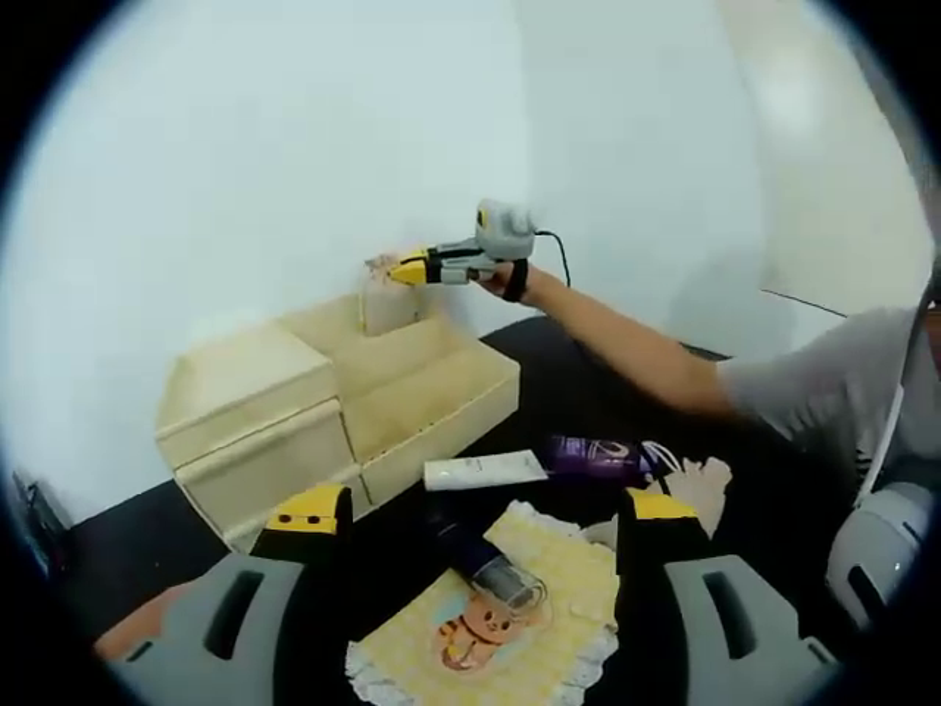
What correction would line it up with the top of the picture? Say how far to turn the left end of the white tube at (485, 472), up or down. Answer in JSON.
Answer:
{"turn": "up", "degrees": 6}
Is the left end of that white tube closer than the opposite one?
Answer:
Yes.
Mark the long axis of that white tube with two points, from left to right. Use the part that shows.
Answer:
(424, 477) and (546, 463)
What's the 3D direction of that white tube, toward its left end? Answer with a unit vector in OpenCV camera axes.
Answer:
x=-0.95, y=-0.02, z=-0.30
